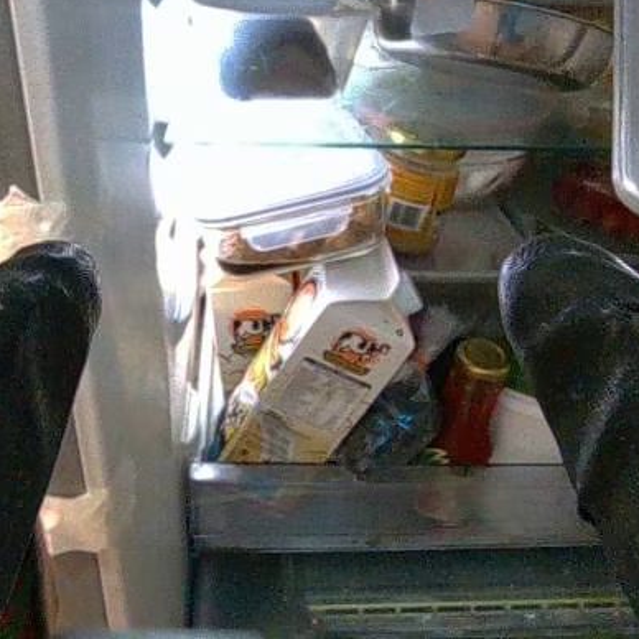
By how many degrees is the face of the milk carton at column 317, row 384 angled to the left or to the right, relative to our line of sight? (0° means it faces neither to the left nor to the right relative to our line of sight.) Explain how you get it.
Normal (right, down, forward): x=-0.01, y=0.56, z=-0.83
Result: Left by 1°
